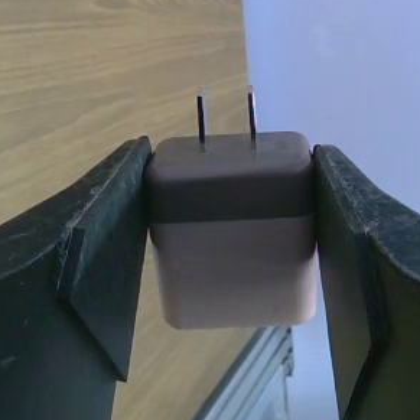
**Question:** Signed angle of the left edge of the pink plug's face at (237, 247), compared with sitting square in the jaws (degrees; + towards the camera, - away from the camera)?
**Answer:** 1

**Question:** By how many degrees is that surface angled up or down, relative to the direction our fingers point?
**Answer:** 30° up

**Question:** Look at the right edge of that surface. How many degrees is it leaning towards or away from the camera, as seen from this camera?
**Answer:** 0°

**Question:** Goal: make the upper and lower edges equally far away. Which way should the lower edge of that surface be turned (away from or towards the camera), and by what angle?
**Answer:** turn it 36° towards the camera

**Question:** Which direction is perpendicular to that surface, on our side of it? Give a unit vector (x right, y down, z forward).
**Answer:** x=-0.05, y=0.53, z=-0.85

